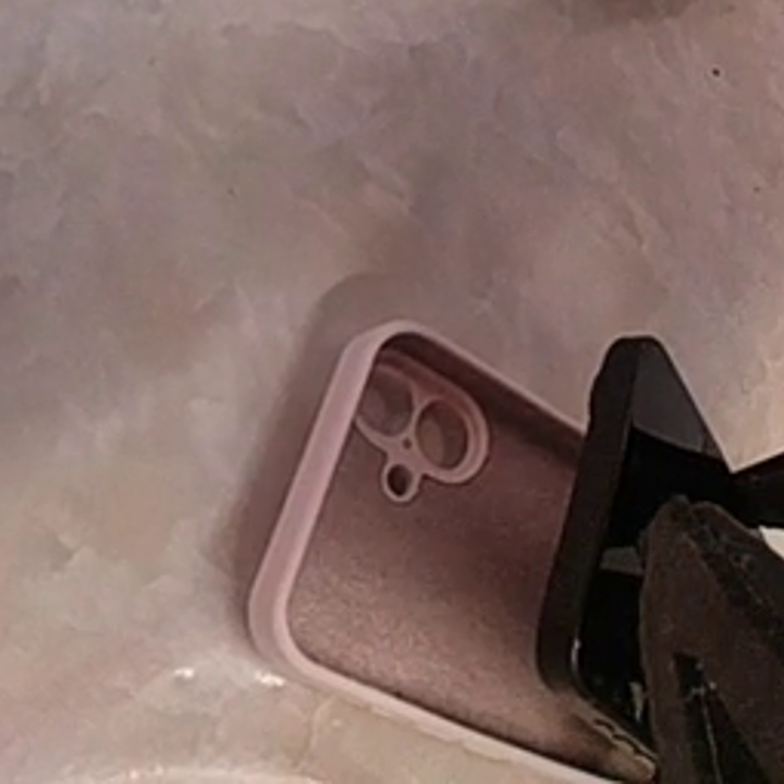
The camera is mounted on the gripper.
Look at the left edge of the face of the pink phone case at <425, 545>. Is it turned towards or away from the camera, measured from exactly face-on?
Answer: towards the camera
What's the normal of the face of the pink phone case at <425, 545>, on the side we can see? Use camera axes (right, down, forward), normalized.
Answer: (0.55, -0.22, -0.81)
